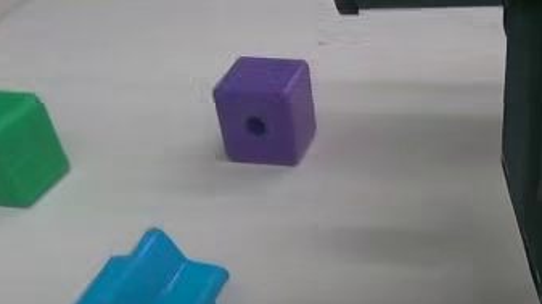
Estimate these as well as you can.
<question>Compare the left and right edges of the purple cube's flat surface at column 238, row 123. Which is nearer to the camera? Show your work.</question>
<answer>Normal (right, down, forward): [-0.26, 0.51, -0.82]
Result: right</answer>
